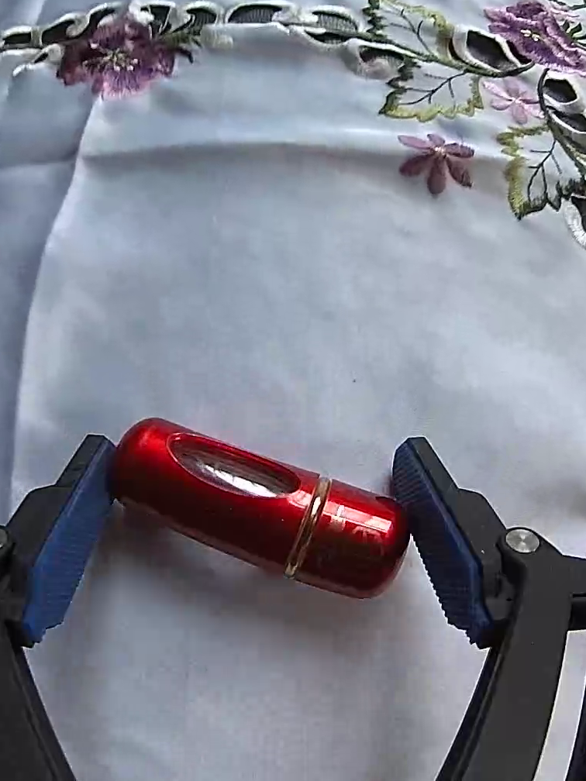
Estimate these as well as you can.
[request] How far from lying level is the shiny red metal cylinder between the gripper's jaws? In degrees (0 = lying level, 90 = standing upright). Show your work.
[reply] Ends: right [401, 559]; left [117, 447]
Axis, left to right (right, down, forward): x=0.93, y=0.34, z=-0.11
Up: x=0.02, y=-0.20, z=-0.98
Result: 4 degrees
